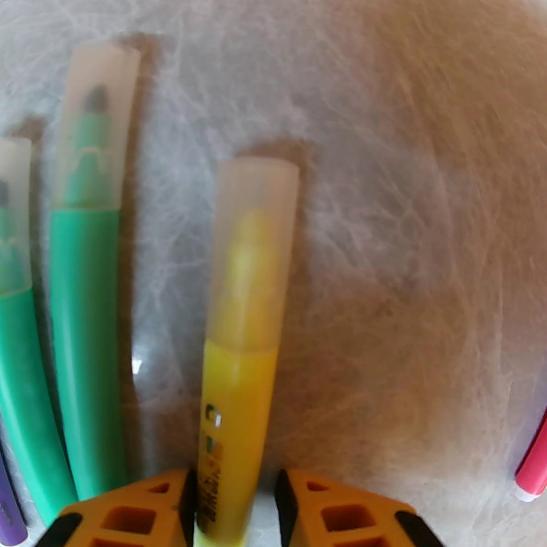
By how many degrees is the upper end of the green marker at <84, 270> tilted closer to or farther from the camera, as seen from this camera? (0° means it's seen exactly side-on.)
Closer to the camera by 8 degrees.
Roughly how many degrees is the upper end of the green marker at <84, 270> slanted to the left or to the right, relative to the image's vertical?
To the right by 1 degree.
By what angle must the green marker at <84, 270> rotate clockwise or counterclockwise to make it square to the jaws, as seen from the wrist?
Turn it counterclockwise by 4 degrees.
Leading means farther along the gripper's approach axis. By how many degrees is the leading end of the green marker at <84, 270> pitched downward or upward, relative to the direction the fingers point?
Upward by 71 degrees.
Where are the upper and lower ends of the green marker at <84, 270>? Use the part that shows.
<109, 45> and <103, 499>
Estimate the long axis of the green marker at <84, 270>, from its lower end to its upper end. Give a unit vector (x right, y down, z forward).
(0.07, -0.99, -0.08)
